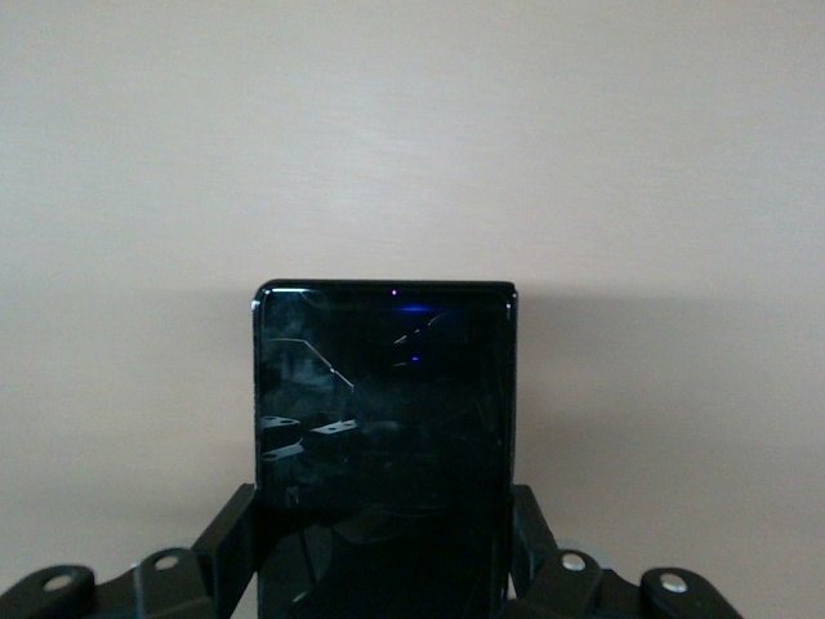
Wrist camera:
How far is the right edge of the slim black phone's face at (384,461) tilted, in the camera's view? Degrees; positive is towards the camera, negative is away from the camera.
4

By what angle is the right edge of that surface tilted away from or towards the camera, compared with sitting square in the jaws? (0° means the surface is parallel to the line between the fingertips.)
0°

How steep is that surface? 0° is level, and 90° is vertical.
6°

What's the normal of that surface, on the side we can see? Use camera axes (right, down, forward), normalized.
x=-0.01, y=0.06, z=-1.00

